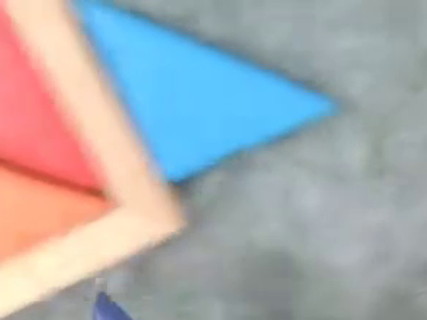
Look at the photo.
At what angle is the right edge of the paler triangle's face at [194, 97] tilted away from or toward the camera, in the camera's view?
toward the camera by 2 deg

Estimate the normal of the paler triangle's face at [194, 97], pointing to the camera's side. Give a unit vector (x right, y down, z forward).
(0.00, 0.18, -0.98)

